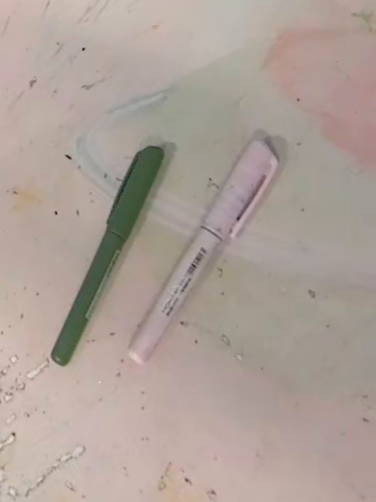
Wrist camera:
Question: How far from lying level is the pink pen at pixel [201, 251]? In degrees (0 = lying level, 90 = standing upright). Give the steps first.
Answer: Ends: lower [132, 359]; upper [271, 142]
Axis, upper to lower (right, down, forward): (-0.55, 0.82, -0.13)
Up: (-0.24, -0.32, -0.92)
Result: 0 deg

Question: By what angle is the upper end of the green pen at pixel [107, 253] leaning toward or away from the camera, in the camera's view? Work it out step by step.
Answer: Ends: upper [154, 144]; lower [58, 364]
Axis, lower to upper (right, down, forward): (0.42, -0.89, 0.18)
Result: 8 deg away

